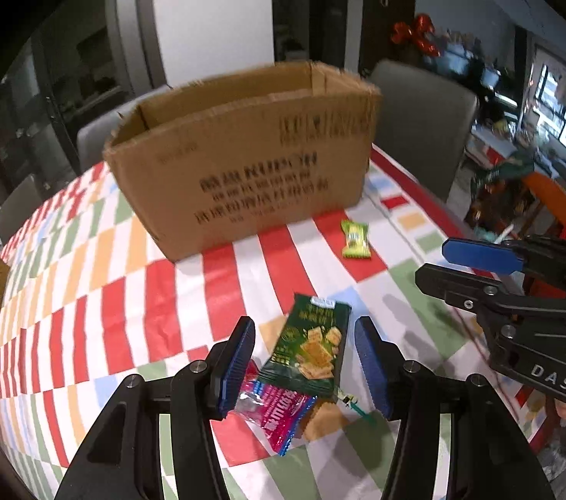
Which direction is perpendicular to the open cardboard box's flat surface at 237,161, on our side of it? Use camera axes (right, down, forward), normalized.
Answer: x=0.31, y=0.78, z=-0.55
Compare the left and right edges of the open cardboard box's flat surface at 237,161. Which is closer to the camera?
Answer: left
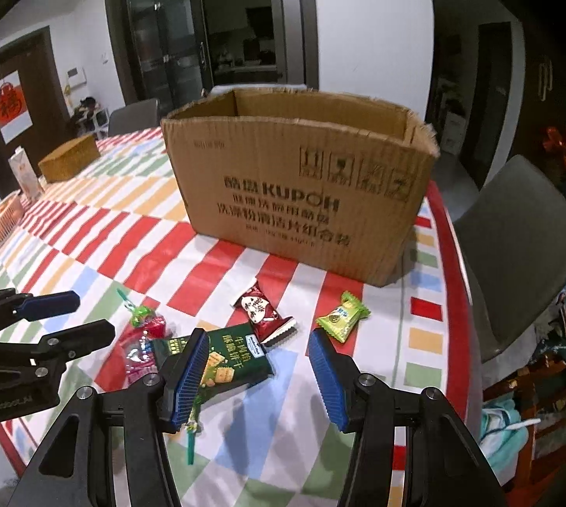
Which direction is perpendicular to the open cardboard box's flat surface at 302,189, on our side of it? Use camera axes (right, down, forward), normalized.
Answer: x=-0.37, y=0.71, z=-0.60
